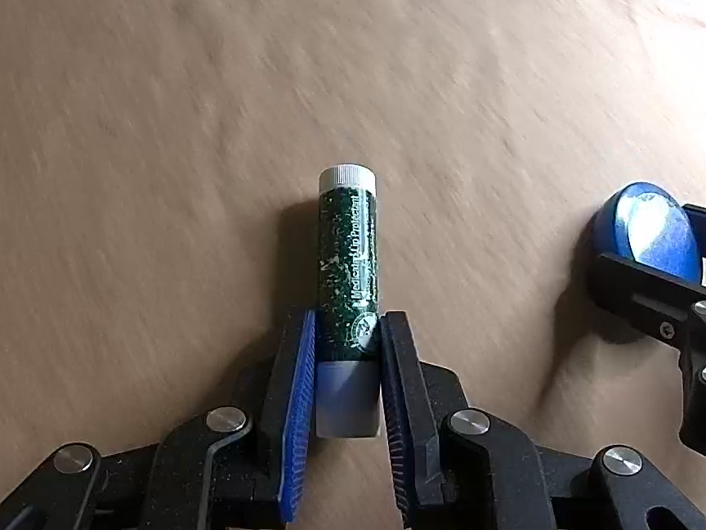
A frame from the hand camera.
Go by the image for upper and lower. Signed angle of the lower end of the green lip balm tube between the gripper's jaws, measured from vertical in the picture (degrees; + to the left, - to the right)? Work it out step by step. Ends: lower (349, 438); upper (344, 164)
Result: -1
